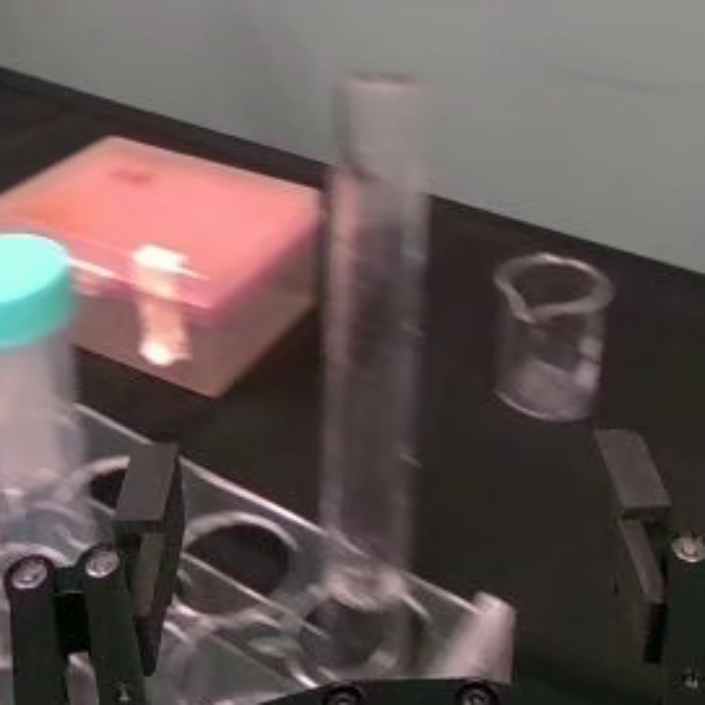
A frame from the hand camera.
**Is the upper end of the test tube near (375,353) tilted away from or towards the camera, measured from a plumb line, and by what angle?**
12° away

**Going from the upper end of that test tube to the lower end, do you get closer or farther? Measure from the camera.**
farther

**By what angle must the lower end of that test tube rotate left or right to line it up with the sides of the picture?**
turn it 3° right

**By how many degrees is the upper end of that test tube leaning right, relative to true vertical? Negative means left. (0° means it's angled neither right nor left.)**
2

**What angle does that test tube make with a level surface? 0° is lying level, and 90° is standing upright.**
78°

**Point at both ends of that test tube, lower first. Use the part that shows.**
(360,663) and (388,76)

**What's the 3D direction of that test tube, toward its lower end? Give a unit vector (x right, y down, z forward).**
(-0.04, 0.90, 0.43)

